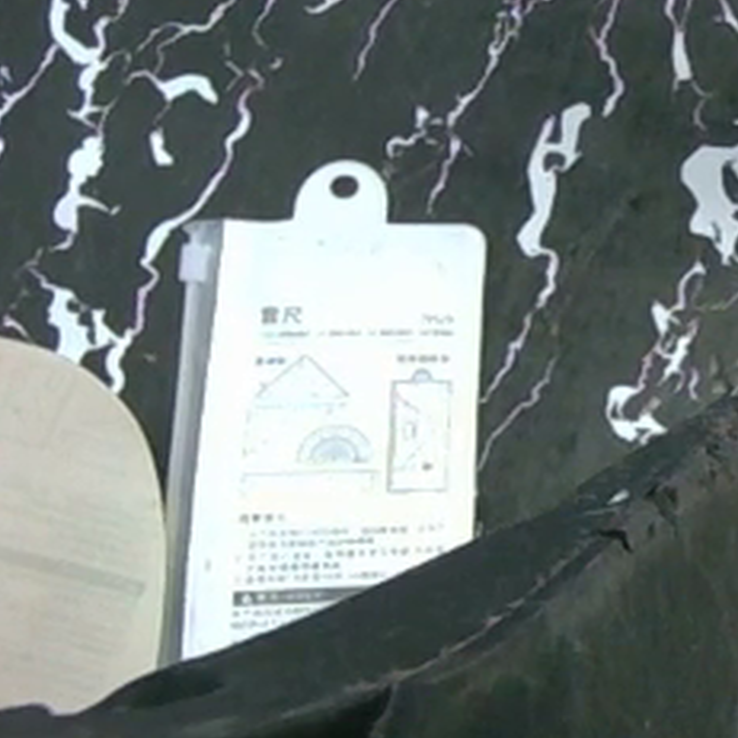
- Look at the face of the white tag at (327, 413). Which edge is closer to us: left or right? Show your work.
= Normal (right, down, forward): x=-0.23, y=-0.19, z=-0.96
Result: right
